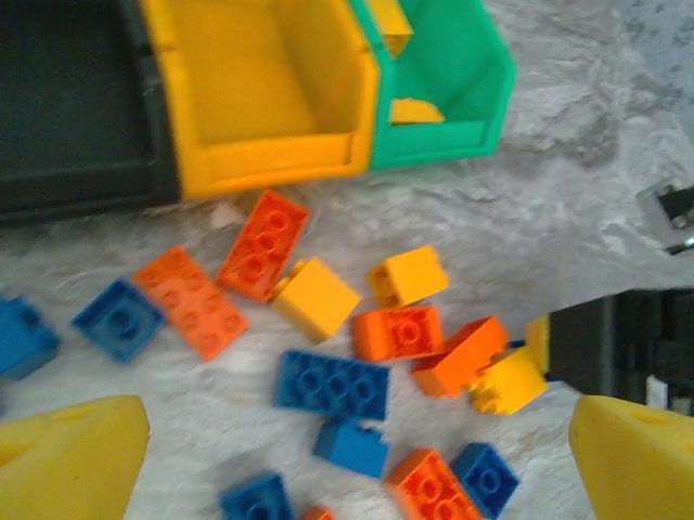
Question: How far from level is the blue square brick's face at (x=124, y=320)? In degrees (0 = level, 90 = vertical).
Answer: 4°

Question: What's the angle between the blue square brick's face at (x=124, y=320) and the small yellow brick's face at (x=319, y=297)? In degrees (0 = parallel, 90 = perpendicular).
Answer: 5°

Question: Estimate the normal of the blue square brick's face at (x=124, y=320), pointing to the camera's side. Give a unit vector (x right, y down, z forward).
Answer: x=0.41, y=-0.27, z=-0.87

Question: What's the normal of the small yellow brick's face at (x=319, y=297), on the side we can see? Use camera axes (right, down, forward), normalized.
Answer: x=0.34, y=-0.30, z=-0.89

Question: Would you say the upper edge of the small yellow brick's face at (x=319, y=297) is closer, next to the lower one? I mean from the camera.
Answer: no

